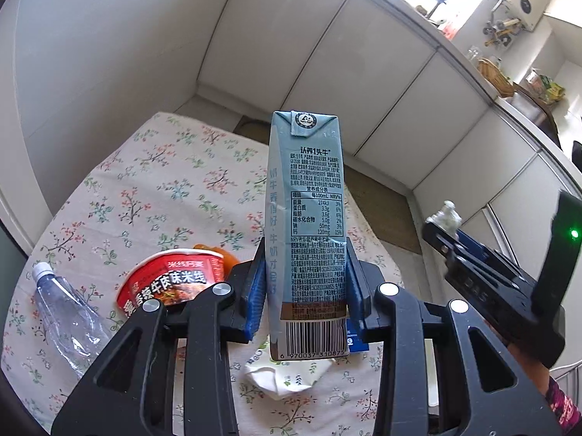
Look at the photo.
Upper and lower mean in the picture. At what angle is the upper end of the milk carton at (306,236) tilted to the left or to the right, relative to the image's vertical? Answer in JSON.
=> {"direction": "left", "degrees": 1}
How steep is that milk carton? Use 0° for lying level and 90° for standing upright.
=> 26°.
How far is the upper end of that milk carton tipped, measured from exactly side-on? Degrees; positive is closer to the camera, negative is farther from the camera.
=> -3
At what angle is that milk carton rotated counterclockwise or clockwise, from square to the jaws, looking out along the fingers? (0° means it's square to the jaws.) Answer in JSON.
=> {"direction": "CCW", "degrees": 1}
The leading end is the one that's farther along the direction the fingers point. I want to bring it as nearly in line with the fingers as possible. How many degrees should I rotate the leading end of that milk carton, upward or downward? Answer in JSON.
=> {"turn": "down", "degrees": 61}
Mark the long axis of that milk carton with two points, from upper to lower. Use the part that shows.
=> (305,110) and (308,361)
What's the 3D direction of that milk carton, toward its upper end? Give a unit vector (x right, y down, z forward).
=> [0.00, -0.99, 0.11]
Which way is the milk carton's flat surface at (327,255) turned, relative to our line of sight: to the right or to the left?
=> Right.
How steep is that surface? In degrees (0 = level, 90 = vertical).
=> 34°.
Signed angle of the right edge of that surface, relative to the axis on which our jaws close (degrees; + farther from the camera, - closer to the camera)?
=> 8
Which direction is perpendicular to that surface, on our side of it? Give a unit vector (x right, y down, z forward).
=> [0.08, -0.11, -0.99]
